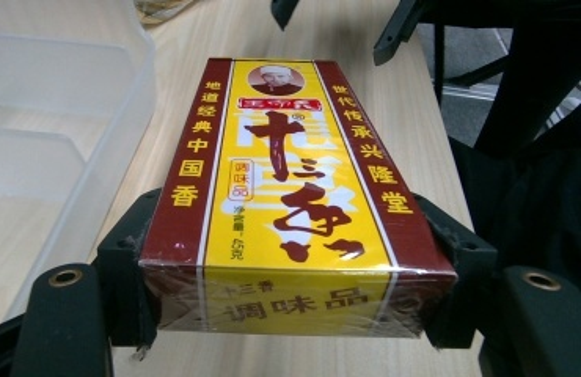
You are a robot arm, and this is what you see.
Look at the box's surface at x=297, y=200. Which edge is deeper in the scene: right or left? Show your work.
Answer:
Normal (right, down, forward): x=0.10, y=-0.75, z=-0.65
Result: right
